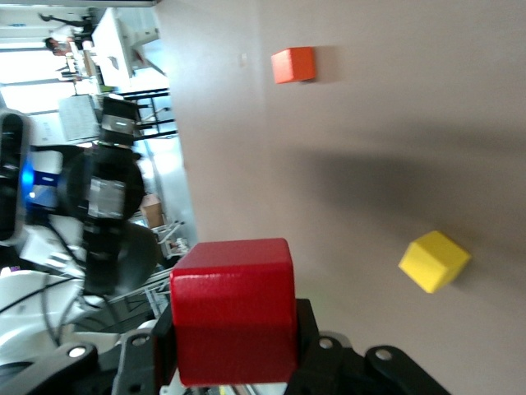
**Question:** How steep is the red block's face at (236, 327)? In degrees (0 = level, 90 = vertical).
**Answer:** 61 deg

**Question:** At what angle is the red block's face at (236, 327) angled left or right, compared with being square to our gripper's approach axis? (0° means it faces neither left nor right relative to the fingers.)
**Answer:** left by 3 deg

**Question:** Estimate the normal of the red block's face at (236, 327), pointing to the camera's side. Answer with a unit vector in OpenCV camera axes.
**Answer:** x=-0.05, y=0.04, z=-1.00

